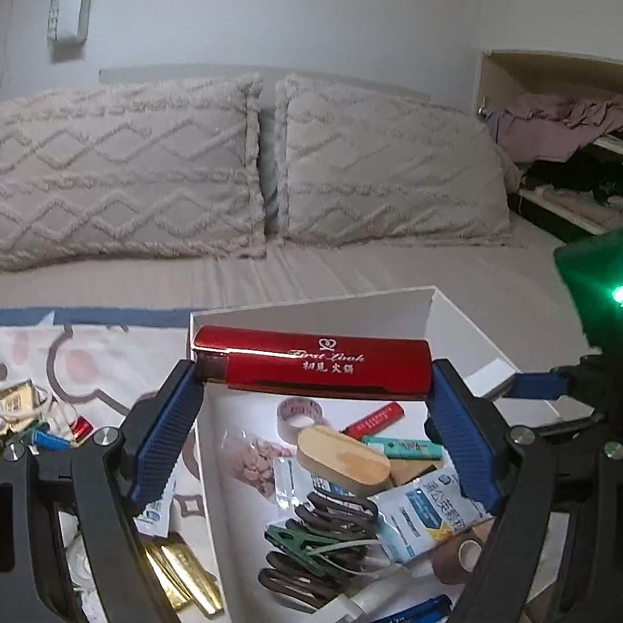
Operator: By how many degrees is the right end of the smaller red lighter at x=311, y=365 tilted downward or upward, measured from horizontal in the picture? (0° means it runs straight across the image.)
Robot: 5° downward.
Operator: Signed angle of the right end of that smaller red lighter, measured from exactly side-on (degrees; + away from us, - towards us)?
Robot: -1
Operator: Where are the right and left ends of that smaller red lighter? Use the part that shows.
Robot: x=431, y=373 and x=191, y=351
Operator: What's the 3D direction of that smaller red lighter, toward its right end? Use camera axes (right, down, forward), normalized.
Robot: x=1.00, y=0.09, z=-0.03
